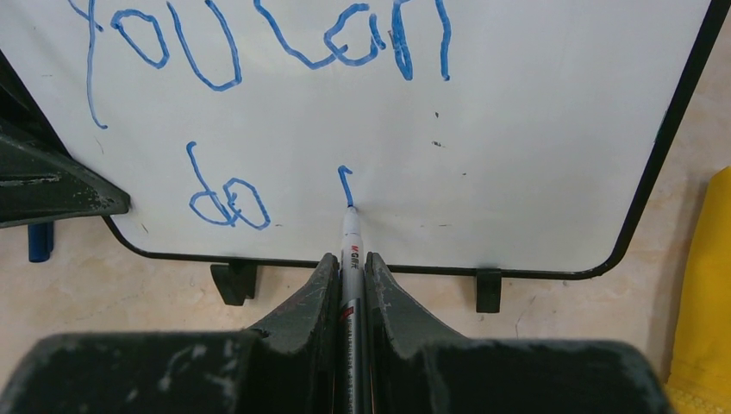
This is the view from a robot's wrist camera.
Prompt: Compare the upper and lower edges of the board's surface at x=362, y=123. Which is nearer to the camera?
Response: the upper edge

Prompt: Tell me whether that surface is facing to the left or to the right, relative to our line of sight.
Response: to the left

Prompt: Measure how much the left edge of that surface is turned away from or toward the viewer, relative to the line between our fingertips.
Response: away from the viewer by 11°

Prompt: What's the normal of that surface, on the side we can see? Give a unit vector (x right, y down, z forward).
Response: (-0.18, 0.60, -0.78)

